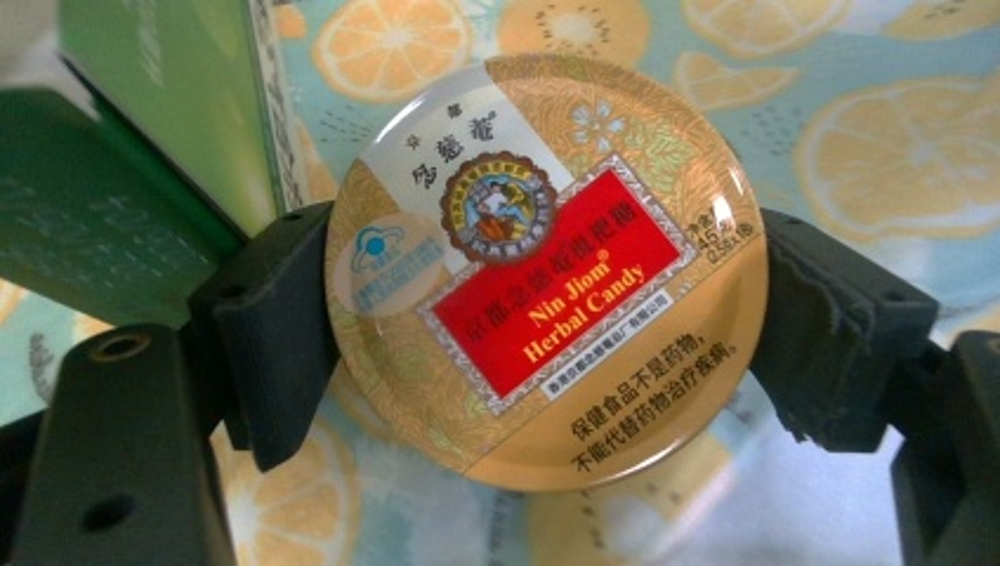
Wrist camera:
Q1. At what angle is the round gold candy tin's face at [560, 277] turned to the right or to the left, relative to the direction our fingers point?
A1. 2 degrees left.

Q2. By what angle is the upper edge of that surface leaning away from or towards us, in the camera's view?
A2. 5 degrees away.

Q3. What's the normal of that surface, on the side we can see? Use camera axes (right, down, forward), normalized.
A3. [-0.03, -0.08, -1.00]

